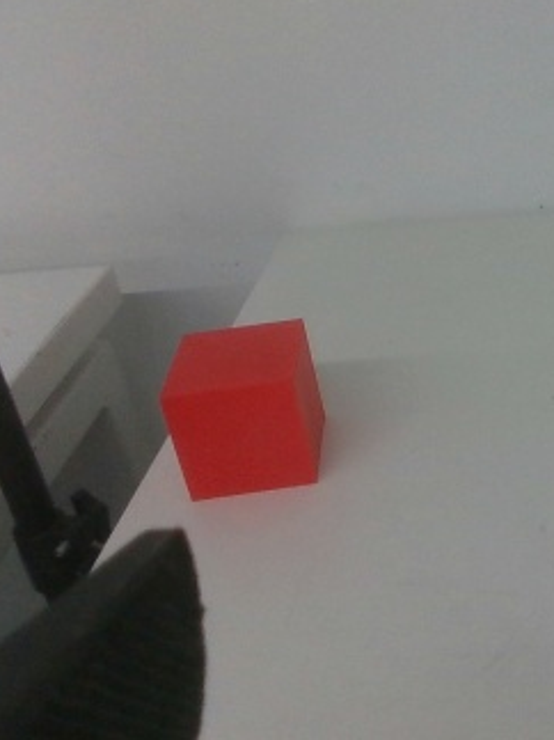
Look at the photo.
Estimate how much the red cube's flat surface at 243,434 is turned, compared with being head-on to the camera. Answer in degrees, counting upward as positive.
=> -39
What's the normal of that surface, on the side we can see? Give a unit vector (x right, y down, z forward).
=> [-0.08, 0.58, -0.81]
